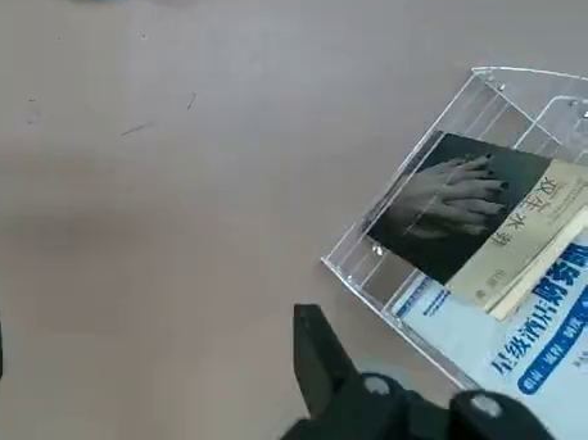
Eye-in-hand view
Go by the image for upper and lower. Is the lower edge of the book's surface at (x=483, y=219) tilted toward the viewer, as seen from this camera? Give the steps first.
Normal (right, down, forward): (-0.66, -0.54, -0.52)
Result: yes
